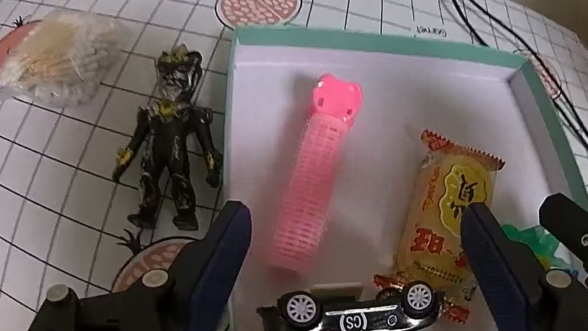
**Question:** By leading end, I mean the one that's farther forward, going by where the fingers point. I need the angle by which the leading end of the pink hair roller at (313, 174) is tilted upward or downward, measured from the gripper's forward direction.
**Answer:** 40 degrees upward

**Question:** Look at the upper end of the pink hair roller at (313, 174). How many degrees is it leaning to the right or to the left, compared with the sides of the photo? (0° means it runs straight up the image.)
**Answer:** 18 degrees to the right

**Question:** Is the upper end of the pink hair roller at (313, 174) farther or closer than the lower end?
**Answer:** Farther

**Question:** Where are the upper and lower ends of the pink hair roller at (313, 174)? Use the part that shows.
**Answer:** (344, 79) and (283, 269)

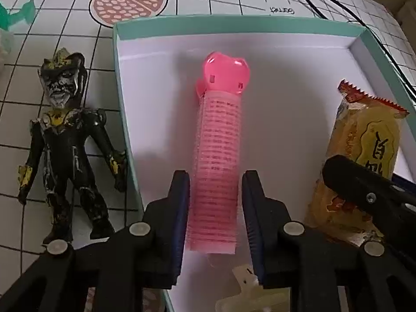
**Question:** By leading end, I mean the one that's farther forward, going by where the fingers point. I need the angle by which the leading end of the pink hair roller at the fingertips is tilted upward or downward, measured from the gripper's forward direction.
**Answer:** 50 degrees upward

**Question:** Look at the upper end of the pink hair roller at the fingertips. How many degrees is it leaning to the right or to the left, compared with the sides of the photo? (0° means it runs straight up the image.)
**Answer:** 4 degrees to the right

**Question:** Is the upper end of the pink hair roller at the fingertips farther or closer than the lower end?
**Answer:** Farther

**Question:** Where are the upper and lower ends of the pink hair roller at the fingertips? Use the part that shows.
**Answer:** (224, 52) and (208, 254)

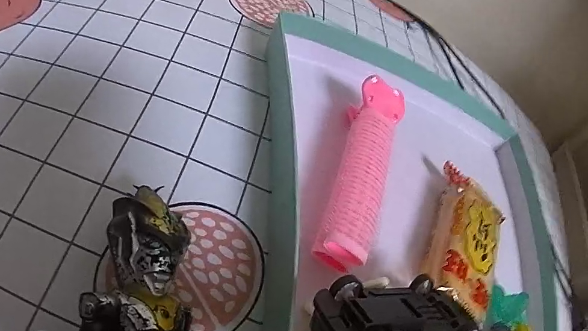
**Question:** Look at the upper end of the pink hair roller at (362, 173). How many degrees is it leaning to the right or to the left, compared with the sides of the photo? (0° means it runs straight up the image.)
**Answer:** 16 degrees to the right

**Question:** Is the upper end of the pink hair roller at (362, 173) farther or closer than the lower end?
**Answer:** Farther

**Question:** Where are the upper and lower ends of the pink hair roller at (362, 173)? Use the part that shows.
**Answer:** (384, 77) and (330, 268)

